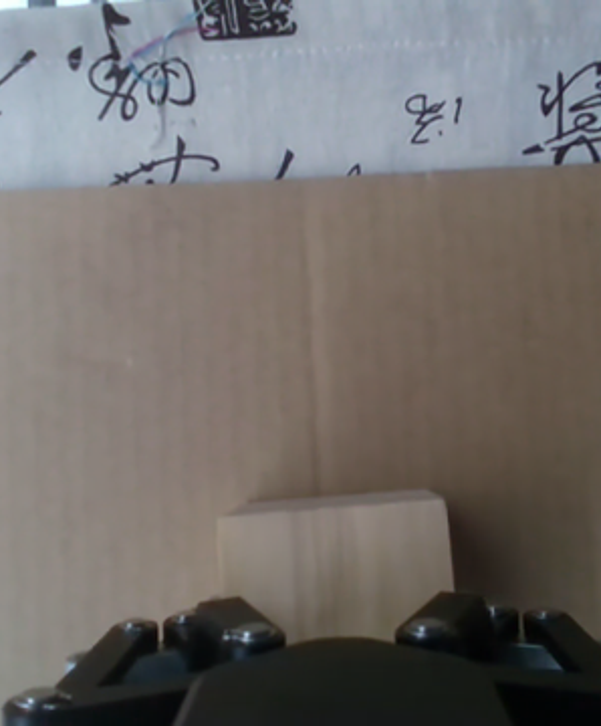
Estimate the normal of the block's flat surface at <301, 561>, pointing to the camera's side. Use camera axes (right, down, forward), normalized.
(0.07, -0.39, -0.92)

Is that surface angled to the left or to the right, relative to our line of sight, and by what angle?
4 deg to the right

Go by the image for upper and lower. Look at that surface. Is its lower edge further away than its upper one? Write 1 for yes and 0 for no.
0

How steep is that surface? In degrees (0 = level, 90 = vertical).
19 deg

